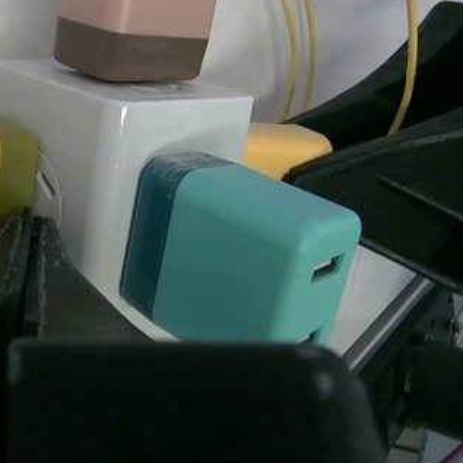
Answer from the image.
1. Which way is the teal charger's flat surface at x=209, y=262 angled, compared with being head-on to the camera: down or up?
down
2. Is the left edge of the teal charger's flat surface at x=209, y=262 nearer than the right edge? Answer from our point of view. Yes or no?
no
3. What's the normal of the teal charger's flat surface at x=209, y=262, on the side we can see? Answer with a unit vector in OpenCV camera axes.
x=-0.50, y=0.18, z=-0.85
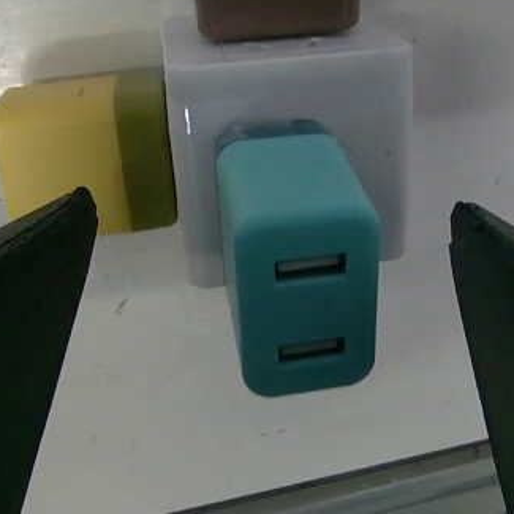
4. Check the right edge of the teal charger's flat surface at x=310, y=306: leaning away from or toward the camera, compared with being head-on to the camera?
away from the camera
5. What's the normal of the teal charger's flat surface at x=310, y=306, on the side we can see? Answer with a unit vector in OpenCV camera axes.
x=0.10, y=0.51, z=-0.85
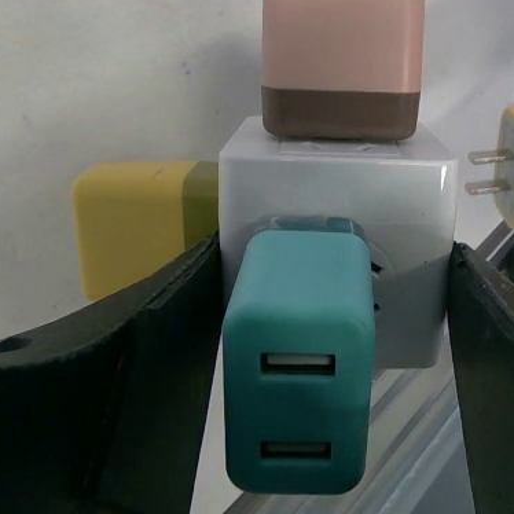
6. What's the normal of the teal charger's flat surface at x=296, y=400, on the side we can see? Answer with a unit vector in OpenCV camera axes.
x=-0.13, y=0.39, z=-0.91
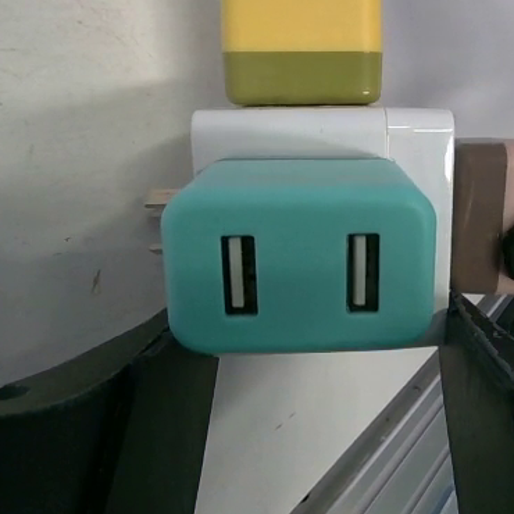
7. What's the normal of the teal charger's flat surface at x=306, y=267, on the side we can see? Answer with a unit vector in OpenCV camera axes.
x=-0.10, y=0.21, z=-0.97
